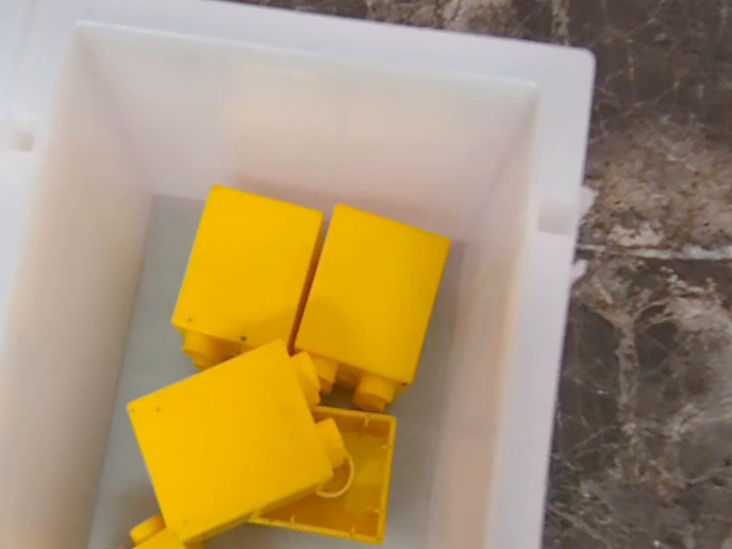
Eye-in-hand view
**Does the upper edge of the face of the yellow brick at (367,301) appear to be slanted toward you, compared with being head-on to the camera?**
Nope

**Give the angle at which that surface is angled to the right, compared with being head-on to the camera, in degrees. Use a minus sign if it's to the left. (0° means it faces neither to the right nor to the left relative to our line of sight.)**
5

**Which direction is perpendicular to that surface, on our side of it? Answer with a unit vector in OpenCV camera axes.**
[0.08, -0.32, -0.95]

